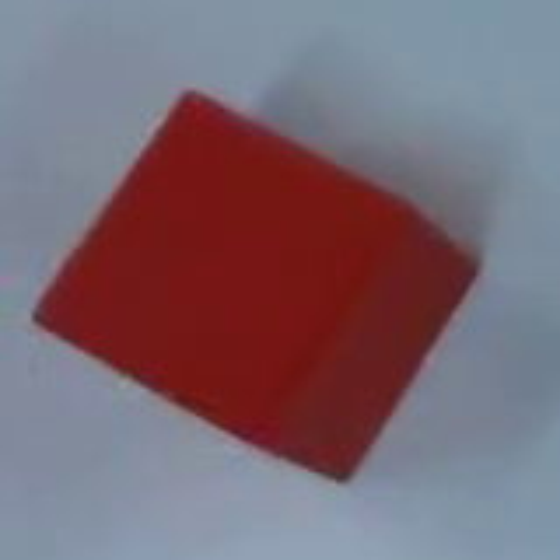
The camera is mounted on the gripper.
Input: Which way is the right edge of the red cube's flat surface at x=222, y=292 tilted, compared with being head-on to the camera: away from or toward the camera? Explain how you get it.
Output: Normal (right, down, forward): (-0.32, -0.21, -0.93)
Result: toward
